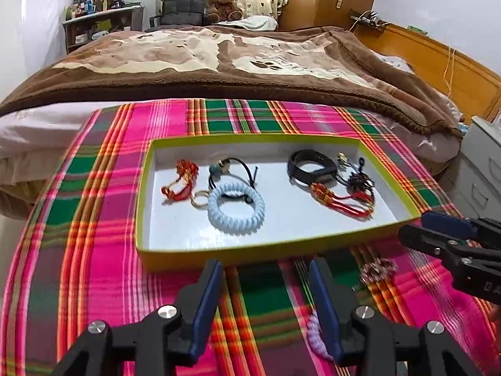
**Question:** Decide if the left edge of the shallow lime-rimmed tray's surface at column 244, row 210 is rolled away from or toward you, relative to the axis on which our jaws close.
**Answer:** toward

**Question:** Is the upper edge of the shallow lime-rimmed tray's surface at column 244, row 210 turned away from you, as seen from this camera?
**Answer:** yes

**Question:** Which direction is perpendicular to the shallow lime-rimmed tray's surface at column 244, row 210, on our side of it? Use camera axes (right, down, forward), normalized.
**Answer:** x=0.12, y=-0.72, z=-0.69

